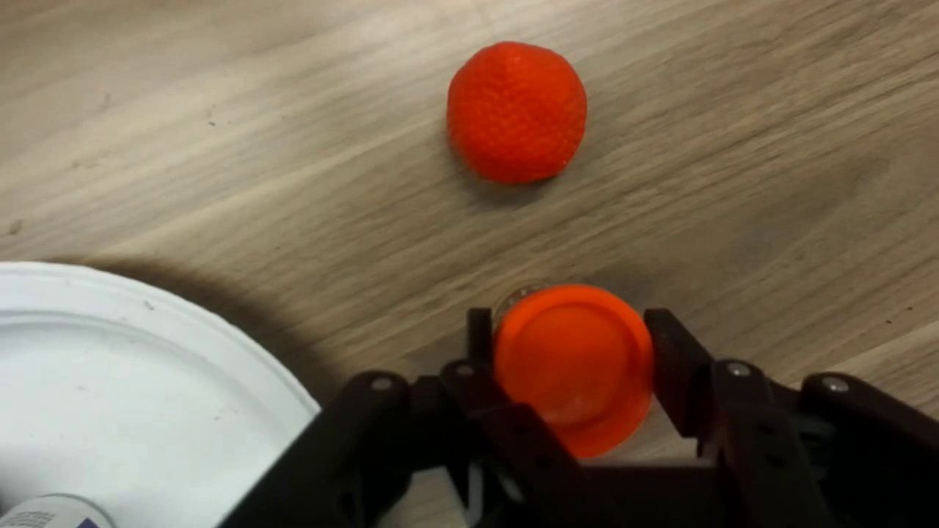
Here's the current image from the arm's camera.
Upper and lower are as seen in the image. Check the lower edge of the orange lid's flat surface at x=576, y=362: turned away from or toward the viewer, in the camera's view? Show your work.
Normal (right, down, forward): [0.04, 0.10, -0.99]
Result: Away from the viewer
